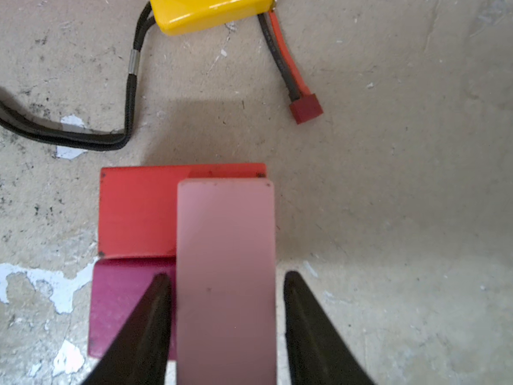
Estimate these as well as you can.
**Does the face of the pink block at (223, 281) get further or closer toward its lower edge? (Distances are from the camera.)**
Further.

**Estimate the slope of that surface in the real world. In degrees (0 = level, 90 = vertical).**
1 degree.

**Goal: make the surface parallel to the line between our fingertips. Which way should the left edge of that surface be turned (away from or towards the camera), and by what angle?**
Turn it 1 degree away from the camera.

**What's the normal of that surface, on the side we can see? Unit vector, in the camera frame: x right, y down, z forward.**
[0.13, 0.08, -0.99]

